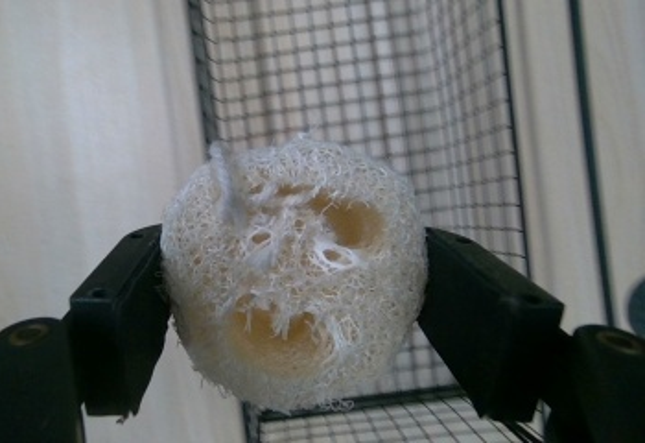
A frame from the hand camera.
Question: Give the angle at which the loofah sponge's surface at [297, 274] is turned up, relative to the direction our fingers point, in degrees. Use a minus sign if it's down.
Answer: 10

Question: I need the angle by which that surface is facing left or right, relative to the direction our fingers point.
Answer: 2 degrees right

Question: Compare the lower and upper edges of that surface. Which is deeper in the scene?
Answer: lower

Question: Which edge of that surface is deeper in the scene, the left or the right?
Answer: right

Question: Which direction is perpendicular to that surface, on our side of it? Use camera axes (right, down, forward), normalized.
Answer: (0.20, 0.14, -0.97)

